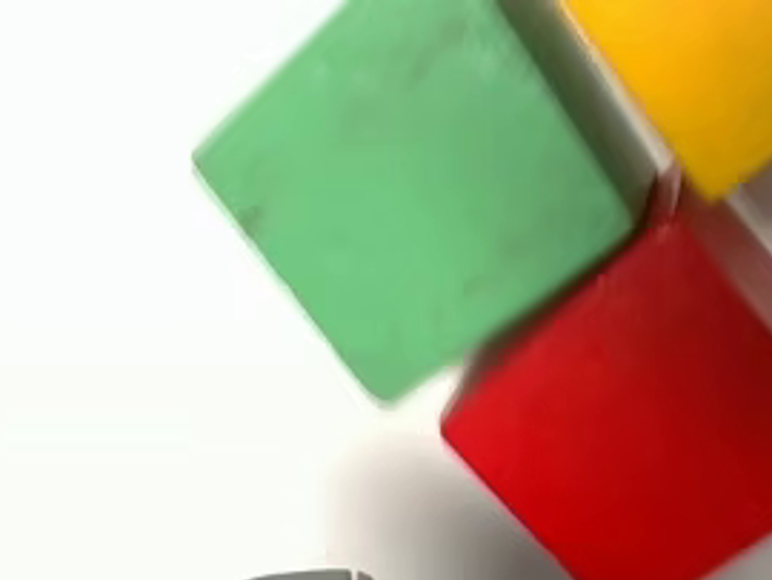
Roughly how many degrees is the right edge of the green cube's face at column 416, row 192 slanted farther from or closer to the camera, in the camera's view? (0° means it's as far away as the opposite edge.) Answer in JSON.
{"direction": "closer", "degrees": 12}

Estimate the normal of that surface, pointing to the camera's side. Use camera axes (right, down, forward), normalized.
(-0.23, 0.24, -0.94)

